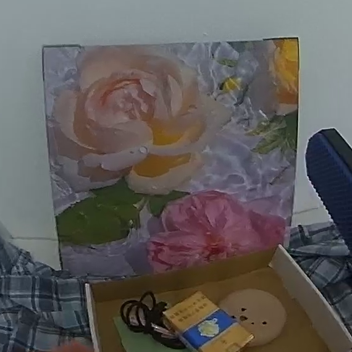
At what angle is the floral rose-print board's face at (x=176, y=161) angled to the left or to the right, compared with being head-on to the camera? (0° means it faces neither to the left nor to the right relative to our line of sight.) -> 7 degrees to the right
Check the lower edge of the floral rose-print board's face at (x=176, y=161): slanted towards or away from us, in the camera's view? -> Away from us
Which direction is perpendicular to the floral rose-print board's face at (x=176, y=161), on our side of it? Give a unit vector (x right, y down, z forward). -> x=0.11, y=0.34, z=-0.93
